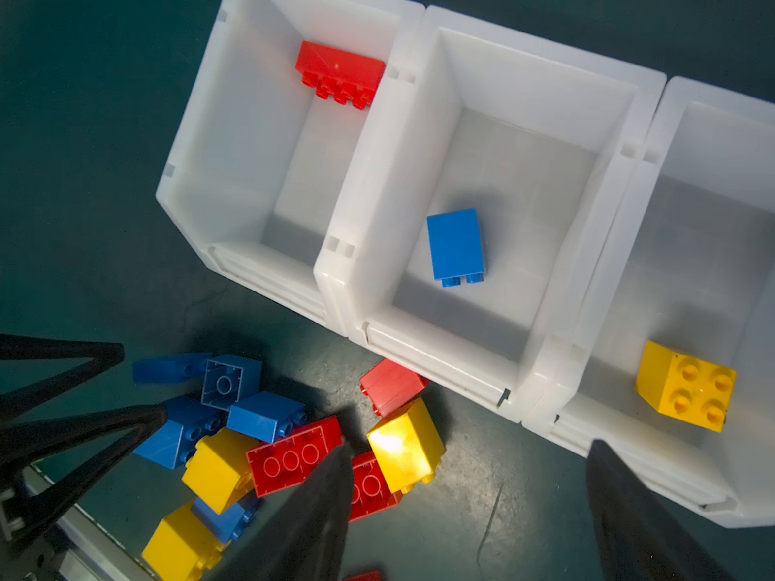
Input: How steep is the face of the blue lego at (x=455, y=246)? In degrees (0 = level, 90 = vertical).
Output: 1°
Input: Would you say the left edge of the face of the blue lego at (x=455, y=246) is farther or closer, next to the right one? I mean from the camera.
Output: farther
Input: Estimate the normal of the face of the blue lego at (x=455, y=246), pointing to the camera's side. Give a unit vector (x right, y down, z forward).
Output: (-0.37, 0.01, -0.93)
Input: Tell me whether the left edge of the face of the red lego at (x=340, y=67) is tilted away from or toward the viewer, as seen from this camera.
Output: away from the viewer
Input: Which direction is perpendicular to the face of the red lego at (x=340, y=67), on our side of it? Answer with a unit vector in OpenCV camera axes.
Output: (-0.36, 0.02, -0.93)
